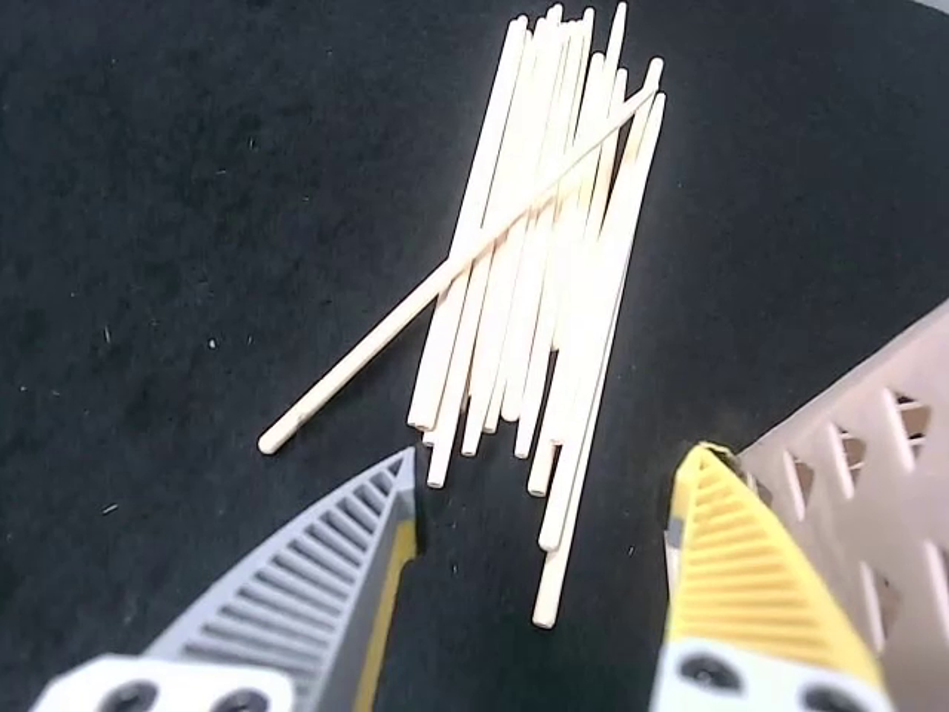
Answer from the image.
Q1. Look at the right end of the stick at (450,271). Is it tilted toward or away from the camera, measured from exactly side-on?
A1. Away.

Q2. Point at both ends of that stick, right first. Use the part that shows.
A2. (652,85) and (257,447)

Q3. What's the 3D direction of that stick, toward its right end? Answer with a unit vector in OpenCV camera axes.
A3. [0.65, -0.66, 0.38]

